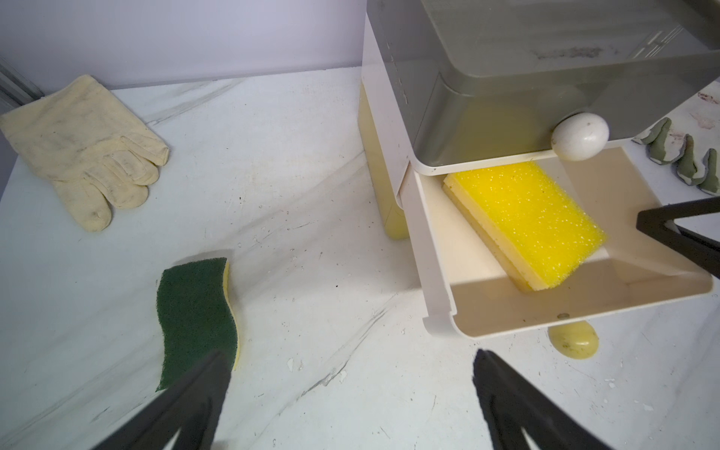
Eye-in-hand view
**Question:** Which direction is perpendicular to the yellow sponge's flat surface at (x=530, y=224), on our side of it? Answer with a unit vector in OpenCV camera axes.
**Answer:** [0.05, -0.37, -0.93]

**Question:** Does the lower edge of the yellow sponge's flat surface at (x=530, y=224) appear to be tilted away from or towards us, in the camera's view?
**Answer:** towards

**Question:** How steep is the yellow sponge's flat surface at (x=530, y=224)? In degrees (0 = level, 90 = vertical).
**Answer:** 3 degrees

